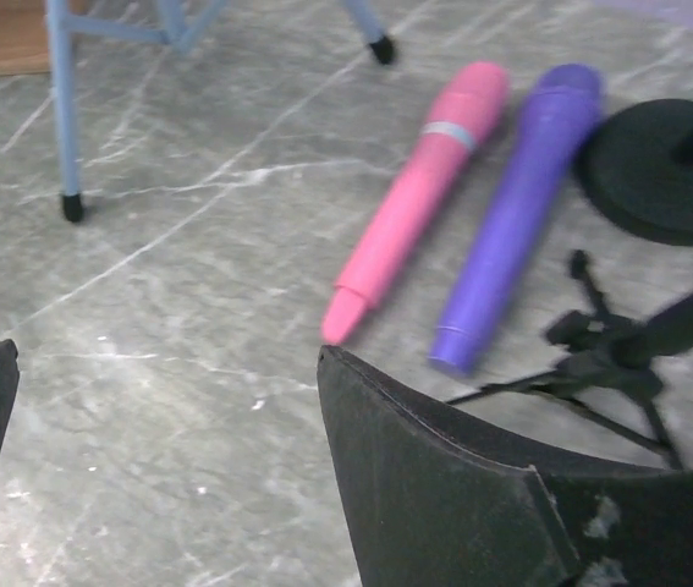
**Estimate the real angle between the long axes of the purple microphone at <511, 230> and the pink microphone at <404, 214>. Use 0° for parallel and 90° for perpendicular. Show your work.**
Ends: lower <447, 372>; upper <584, 65>
Axis, upper to lower (right, down, forward): x=-0.42, y=0.86, z=-0.31
Other ends: upper <495, 64>; lower <326, 342>
Other axis, lower to upper: x=0.49, y=-0.82, z=0.29
Result: 5 degrees.

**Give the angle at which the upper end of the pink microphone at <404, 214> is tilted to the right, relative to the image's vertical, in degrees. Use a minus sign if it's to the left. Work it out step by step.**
Ends: upper <495, 64>; lower <326, 342>
Result: 31

